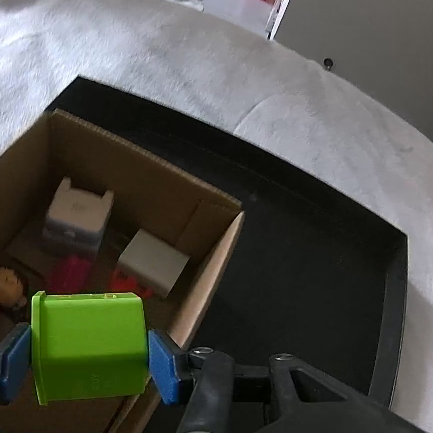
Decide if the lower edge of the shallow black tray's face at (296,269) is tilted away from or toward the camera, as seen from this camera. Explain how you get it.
Normal (right, down, forward): (0.34, -0.52, -0.79)
Result: toward the camera
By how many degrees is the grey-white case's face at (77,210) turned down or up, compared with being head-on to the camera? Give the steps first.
Normal (right, down, forward): (0.39, -0.57, -0.72)
Result: 36° up
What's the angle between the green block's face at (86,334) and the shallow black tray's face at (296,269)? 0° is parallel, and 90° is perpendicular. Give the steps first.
Normal (right, down, forward): (0.34, -0.62, -0.71)
Other normal: (0.34, -0.52, -0.79)
Result: 7°
